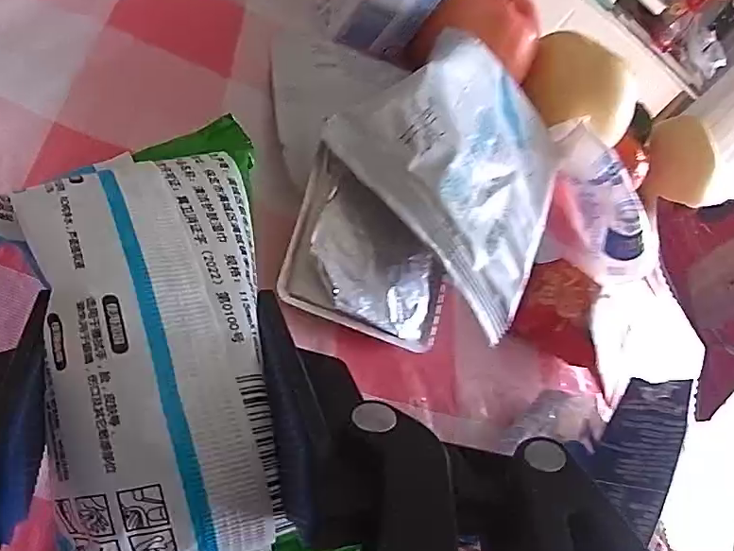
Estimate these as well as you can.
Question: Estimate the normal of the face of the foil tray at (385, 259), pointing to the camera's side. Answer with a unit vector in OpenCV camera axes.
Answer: [0.66, -0.19, -0.73]

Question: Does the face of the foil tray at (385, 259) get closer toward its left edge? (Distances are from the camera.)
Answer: Yes

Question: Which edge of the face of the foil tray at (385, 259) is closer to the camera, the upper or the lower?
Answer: Lower

